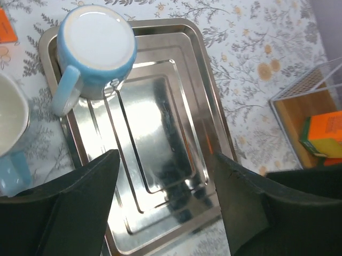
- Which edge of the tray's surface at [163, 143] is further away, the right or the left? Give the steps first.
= Normal (right, down, forward): (0.43, -0.09, -0.90)
Result: The right edge.
